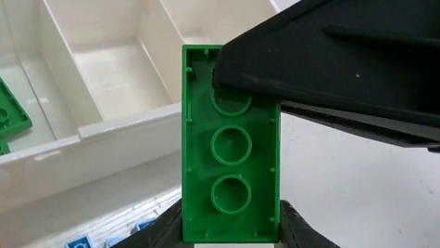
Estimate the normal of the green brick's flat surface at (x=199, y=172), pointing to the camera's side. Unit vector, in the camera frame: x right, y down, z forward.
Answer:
[-0.08, -0.09, -0.99]
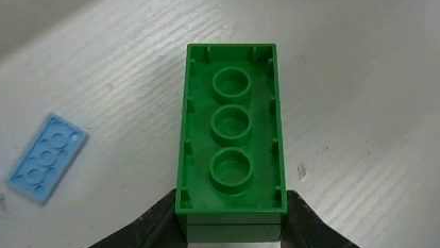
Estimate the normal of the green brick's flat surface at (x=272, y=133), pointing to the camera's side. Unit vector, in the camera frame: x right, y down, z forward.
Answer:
[-0.06, -0.51, -0.86]
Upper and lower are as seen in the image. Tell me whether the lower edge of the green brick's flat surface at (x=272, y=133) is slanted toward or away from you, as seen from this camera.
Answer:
toward
